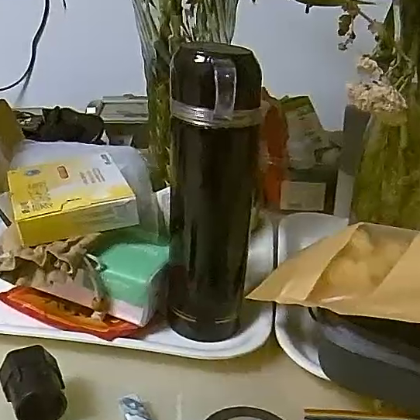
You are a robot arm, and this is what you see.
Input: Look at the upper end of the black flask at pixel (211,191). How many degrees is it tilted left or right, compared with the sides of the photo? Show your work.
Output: Ends: upper (214,42); lower (199,342)
Result: 3° right
